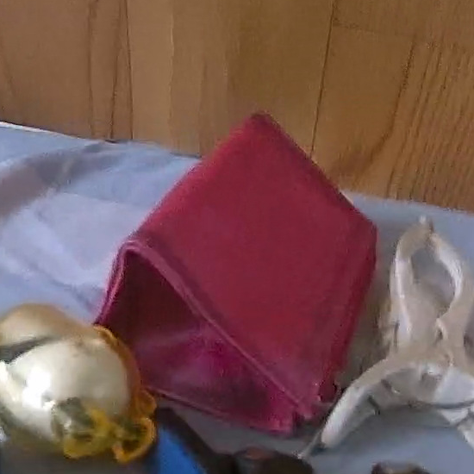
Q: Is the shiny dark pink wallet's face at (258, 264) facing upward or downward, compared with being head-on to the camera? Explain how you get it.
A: Normal (right, down, forward): x=0.60, y=-0.53, z=-0.61
Result: up
